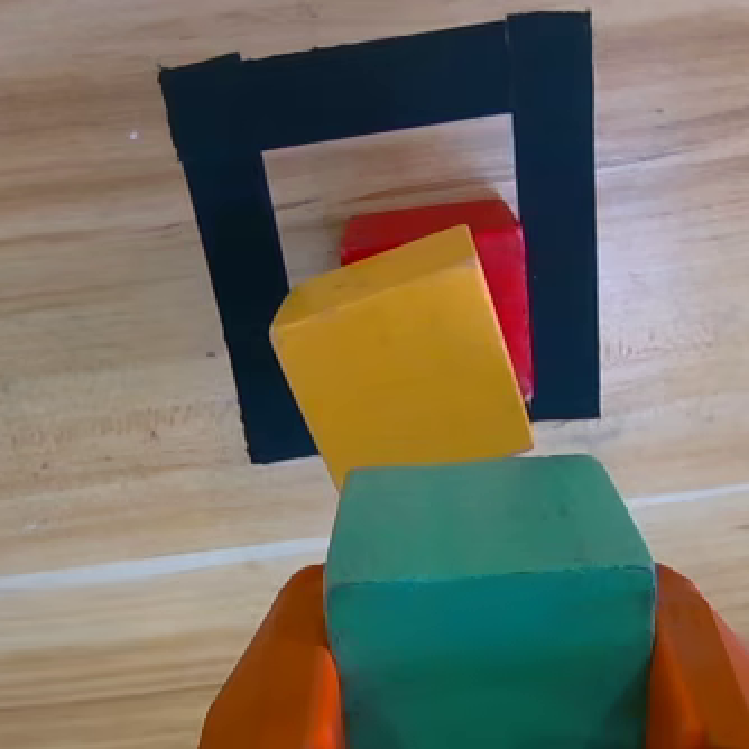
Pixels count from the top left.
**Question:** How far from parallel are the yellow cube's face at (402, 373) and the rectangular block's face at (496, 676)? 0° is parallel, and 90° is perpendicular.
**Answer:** 6 deg

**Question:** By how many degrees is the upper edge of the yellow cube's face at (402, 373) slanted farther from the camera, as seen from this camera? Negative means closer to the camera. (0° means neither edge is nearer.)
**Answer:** -18

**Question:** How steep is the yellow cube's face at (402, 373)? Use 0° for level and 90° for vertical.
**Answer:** 1 deg

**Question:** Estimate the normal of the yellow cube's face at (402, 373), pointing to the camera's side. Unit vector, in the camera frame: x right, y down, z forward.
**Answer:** (-0.03, 0.32, -0.95)

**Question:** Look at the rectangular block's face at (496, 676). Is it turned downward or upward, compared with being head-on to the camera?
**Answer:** Down

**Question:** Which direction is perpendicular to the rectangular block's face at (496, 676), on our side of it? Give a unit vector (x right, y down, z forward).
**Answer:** (-0.06, 0.21, -0.97)

